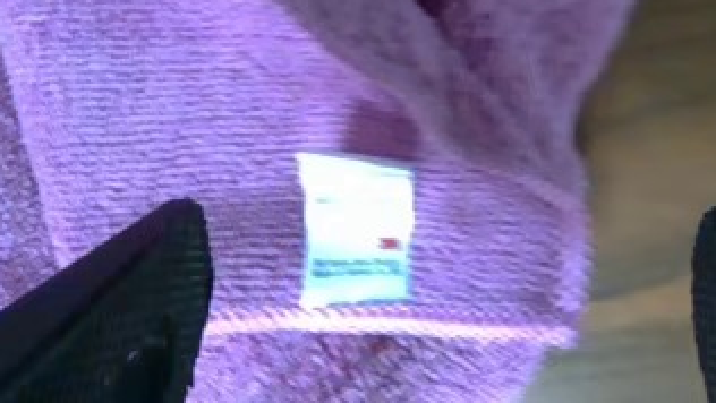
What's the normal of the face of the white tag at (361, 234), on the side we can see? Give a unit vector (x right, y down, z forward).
[-0.20, 0.14, -0.97]
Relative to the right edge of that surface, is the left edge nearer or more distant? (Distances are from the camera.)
More distant
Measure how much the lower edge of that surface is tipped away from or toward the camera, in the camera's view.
Away from the camera by 11°
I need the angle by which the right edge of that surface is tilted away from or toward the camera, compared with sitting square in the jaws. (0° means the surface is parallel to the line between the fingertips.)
Toward the camera by 5°
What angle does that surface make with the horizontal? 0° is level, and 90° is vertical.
3°
